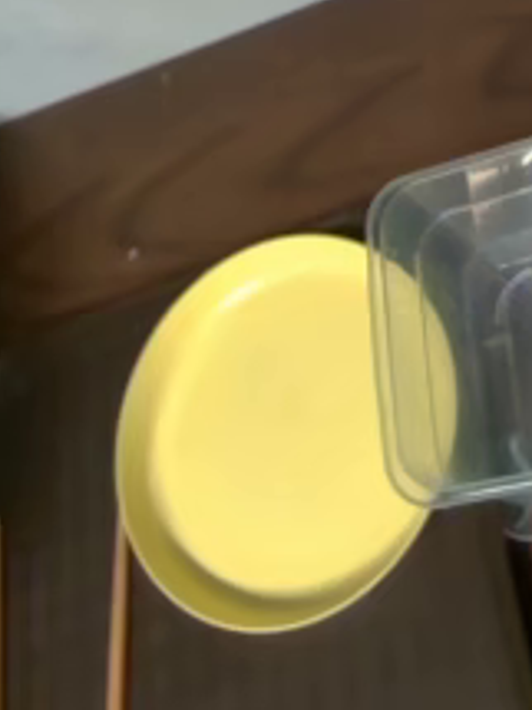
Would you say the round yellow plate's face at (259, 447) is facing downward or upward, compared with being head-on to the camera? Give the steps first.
Normal (right, down, forward): x=-0.53, y=-0.23, z=-0.82
Result: up
